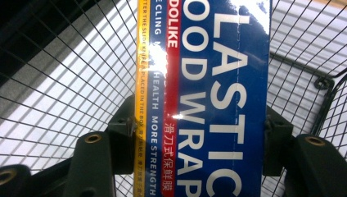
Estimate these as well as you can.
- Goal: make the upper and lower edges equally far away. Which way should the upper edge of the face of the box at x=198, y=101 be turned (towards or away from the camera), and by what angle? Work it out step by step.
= Normal (right, down, forward): (-0.01, 0.08, -1.00)
Result: turn it 6° away from the camera
